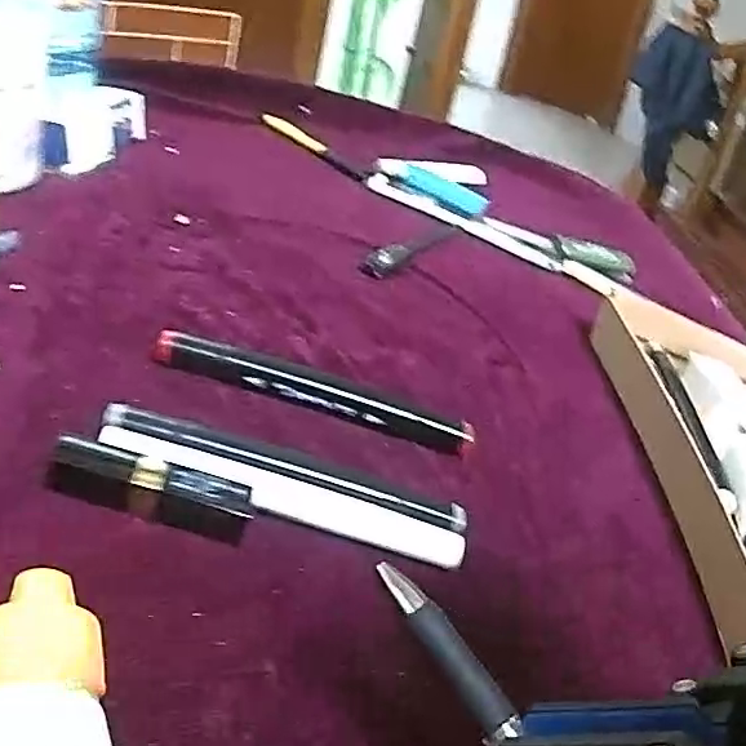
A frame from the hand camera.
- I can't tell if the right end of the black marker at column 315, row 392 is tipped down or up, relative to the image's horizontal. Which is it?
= Down
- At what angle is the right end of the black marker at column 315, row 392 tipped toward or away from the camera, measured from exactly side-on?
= Away by 5 degrees
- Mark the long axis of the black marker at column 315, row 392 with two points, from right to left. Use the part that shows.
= column 471, row 446 and column 156, row 345
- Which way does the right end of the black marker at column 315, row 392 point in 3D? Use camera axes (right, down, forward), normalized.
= (0.94, 0.29, 0.15)
